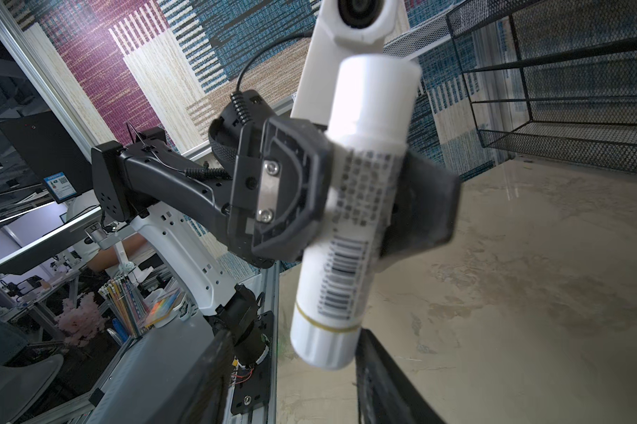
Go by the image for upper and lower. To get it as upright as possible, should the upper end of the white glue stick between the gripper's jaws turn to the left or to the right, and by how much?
Turn it 37 deg to the left.
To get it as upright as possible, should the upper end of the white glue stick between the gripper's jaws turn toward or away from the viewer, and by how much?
Turn it 9 deg toward the viewer.
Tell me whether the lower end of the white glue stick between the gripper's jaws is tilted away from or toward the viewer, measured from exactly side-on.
Away from the viewer.
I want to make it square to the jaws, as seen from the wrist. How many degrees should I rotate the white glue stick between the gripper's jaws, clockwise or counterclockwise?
Turn it 11 deg counterclockwise.
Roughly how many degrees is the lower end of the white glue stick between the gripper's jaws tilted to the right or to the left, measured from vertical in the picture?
13 deg to the left.
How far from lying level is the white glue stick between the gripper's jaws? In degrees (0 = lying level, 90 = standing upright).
53 deg.
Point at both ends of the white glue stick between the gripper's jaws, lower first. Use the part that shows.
317,367 and 389,55
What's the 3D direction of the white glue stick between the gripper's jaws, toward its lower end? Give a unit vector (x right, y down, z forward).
x=-0.20, y=0.95, z=0.22
